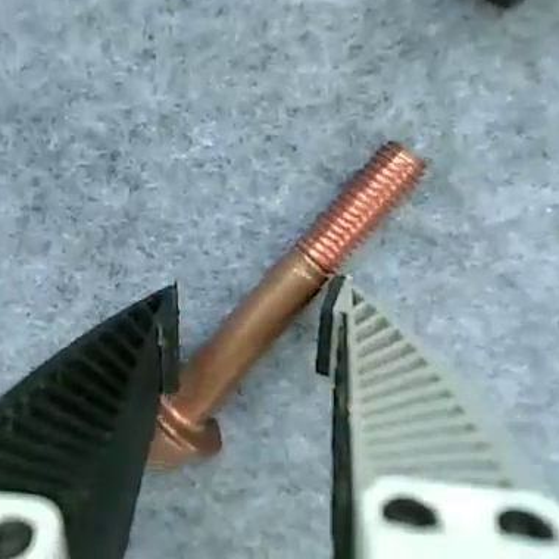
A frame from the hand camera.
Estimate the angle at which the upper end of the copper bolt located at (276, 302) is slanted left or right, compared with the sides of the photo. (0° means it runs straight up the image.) 40 degrees right
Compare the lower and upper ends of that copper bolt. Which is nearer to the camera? upper
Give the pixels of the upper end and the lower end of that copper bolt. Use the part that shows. (406, 149) and (144, 461)
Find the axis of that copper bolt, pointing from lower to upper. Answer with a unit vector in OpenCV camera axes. (0.63, -0.75, -0.19)
